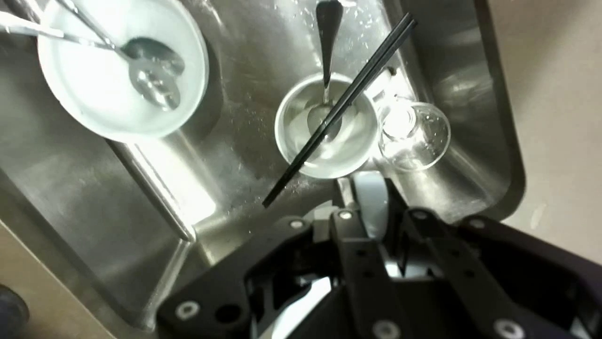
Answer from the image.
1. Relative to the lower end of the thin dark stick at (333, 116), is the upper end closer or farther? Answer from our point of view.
Closer
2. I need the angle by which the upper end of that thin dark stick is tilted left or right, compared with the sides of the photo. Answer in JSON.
{"direction": "right", "degrees": 38}
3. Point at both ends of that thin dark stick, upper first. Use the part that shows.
(413, 16) and (263, 205)
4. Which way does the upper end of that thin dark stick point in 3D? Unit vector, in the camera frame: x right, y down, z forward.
x=0.59, y=-0.74, z=-0.32
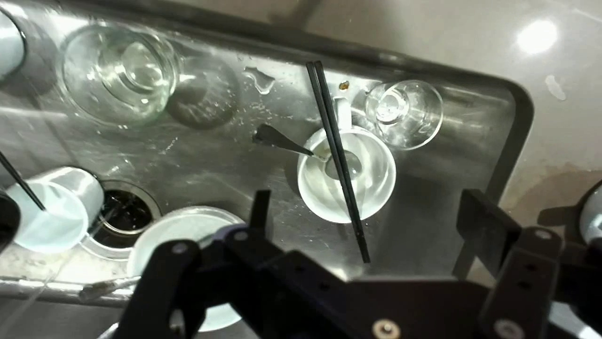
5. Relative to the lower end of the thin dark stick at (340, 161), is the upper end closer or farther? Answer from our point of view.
Closer
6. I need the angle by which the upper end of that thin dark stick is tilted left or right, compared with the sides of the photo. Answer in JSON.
{"direction": "left", "degrees": 15}
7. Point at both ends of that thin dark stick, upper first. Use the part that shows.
(313, 60) and (367, 262)
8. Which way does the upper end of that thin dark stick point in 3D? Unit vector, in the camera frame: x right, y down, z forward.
x=-0.28, y=-0.90, z=-0.34
